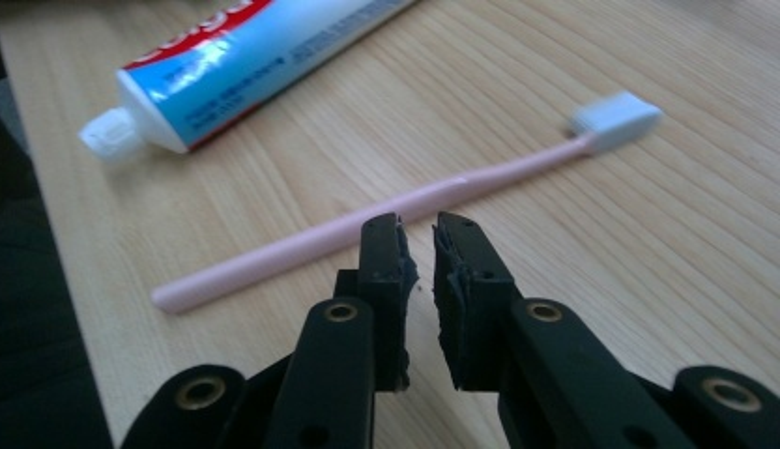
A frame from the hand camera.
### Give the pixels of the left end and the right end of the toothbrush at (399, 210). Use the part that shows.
(153, 302) and (660, 112)

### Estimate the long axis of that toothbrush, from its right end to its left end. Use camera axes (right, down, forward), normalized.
(-0.94, 0.35, -0.04)

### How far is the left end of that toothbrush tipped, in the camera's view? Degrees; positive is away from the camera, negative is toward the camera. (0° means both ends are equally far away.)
-6

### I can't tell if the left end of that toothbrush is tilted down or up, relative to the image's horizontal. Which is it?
Down.

